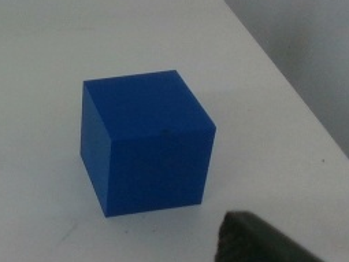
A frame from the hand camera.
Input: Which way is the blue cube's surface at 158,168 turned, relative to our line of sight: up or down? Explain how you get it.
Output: Normal (right, down, forward): [0.35, 0.65, -0.68]
Result: Down.
